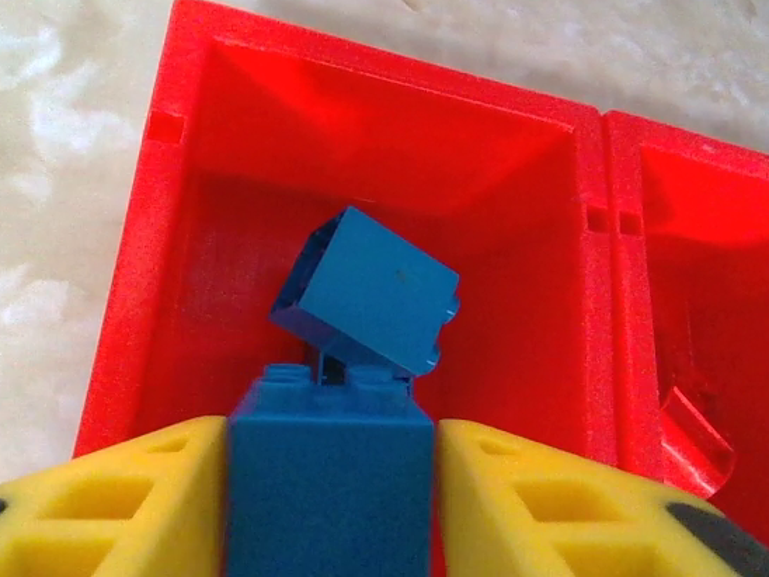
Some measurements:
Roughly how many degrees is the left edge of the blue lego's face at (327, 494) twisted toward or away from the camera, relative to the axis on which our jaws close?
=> 4 degrees toward
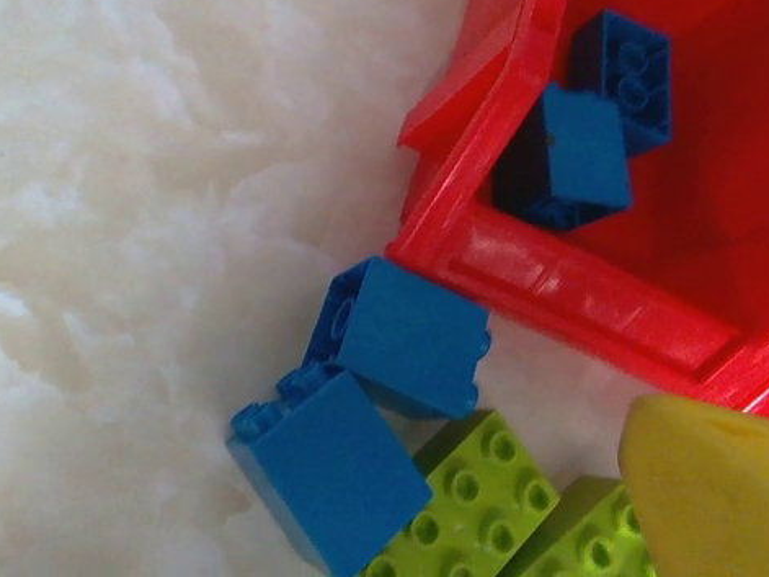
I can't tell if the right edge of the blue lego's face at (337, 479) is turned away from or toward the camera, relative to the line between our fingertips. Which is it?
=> Away
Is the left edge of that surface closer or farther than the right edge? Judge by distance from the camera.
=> Closer
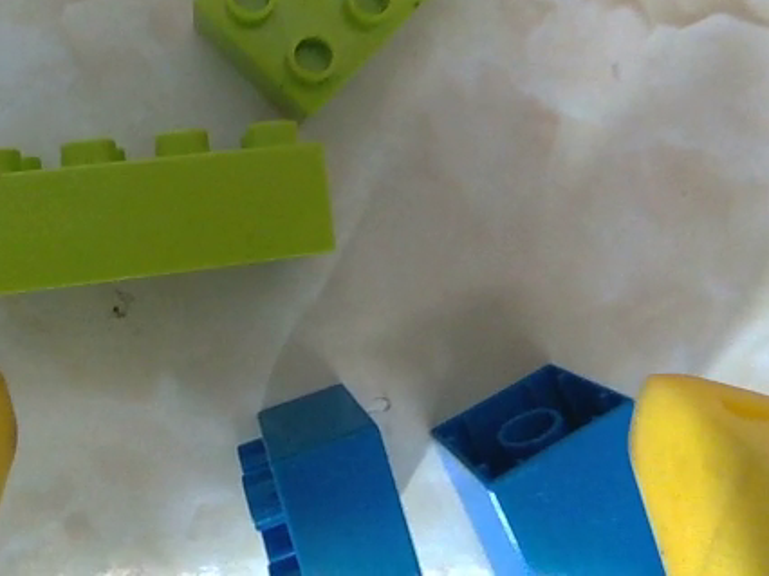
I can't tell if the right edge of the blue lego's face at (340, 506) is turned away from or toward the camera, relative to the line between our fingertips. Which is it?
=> Away
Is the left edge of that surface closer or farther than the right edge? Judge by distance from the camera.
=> Closer
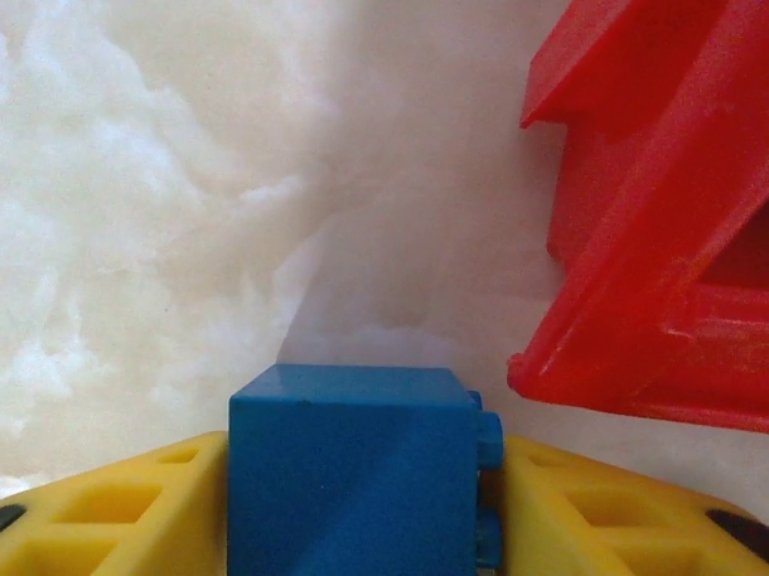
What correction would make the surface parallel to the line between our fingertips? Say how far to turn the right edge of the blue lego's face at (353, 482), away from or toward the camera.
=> Turn it 2 degrees away from the camera
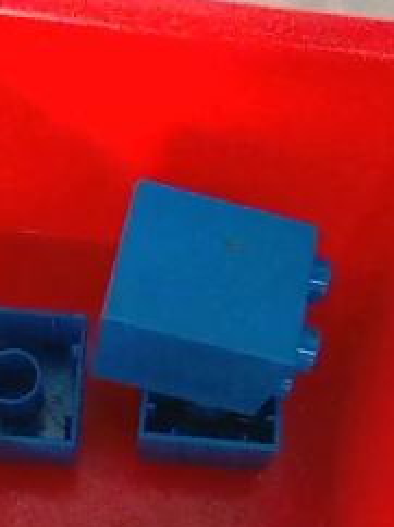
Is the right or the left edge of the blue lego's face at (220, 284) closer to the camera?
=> Left
